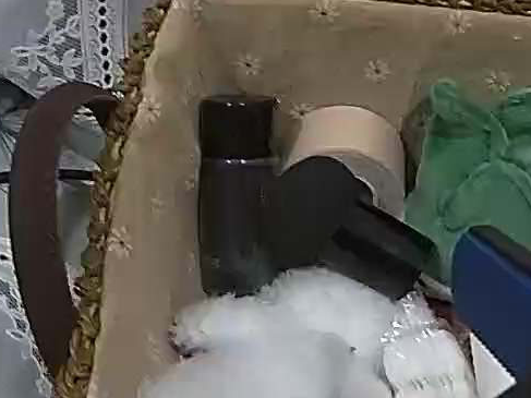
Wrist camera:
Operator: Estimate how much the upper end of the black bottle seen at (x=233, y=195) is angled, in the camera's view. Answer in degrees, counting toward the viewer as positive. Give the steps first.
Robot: Ends: upper (x=239, y=95); lower (x=226, y=295)
Axis, lower to upper (right, down, forward): (0.06, -1.00, 0.05)
Result: -3
